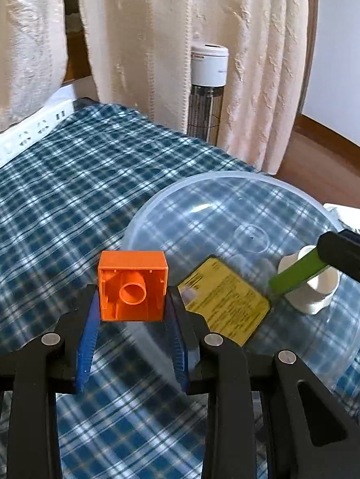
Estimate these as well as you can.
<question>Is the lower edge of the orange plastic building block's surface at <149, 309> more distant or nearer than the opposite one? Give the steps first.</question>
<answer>Normal (right, down, forward): (0.20, 0.18, -0.96)
Result: More distant.</answer>
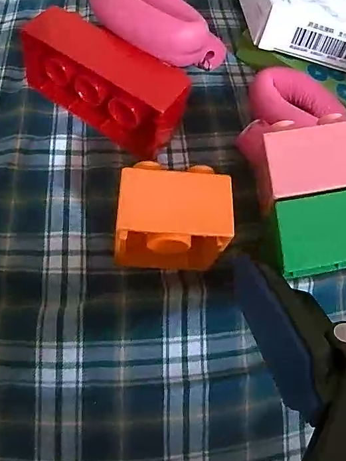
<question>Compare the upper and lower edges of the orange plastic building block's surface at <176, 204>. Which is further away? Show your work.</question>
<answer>Normal (right, down, forward): (0.09, -0.32, -0.94)
Result: Upper.</answer>
